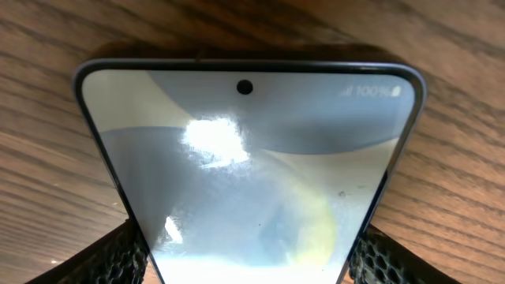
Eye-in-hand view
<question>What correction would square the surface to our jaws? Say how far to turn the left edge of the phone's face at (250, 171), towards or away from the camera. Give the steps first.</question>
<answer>Normal (right, down, forward): x=-0.03, y=0.55, z=-0.83
Line between the fingertips: x=1.00, y=0.01, z=0.00
Result: turn it 1 degree towards the camera</answer>
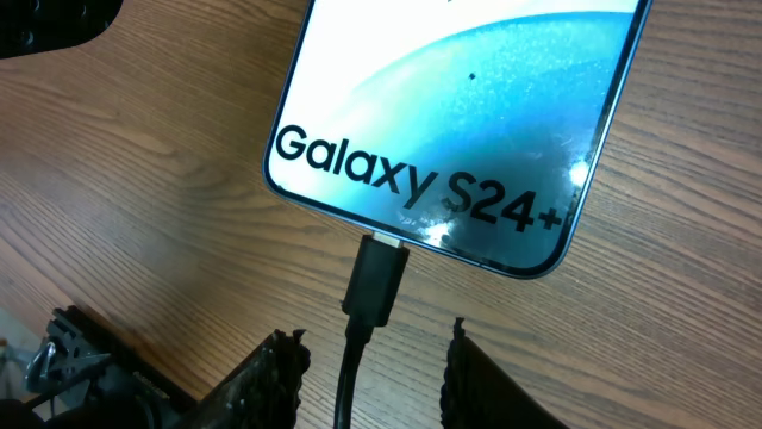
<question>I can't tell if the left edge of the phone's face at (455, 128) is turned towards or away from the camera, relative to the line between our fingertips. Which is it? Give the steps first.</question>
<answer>Normal (right, down, forward): x=-0.27, y=-0.05, z=-0.96
Line between the fingertips: x=1.00, y=0.01, z=0.00
Result: away</answer>
